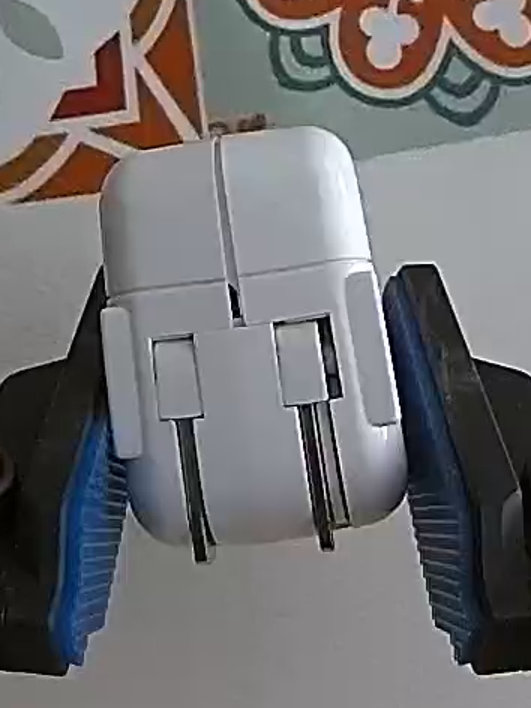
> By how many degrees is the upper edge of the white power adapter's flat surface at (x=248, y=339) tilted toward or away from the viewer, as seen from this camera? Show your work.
Normal (right, down, forward): x=-0.10, y=-0.03, z=-0.99
Result: 3° away from the viewer
